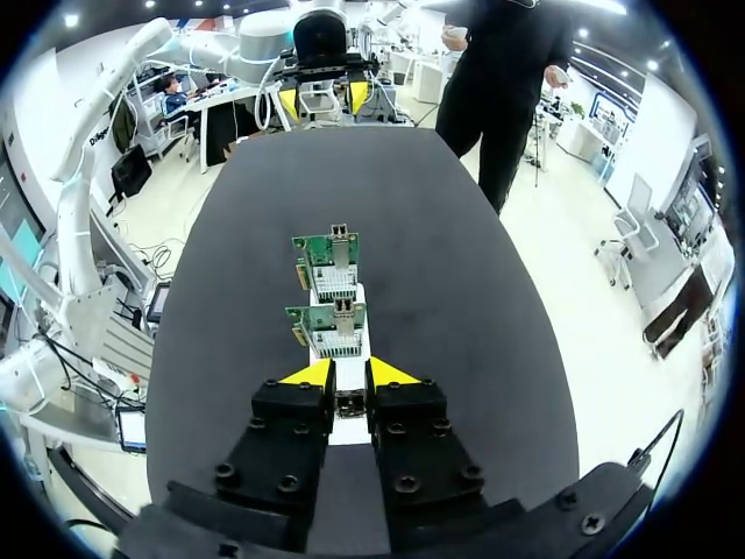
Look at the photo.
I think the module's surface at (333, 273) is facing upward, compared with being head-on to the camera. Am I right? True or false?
false
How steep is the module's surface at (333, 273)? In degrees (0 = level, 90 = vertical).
88°
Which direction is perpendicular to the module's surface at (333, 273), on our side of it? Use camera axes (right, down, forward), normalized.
(0.08, 0.82, -0.57)
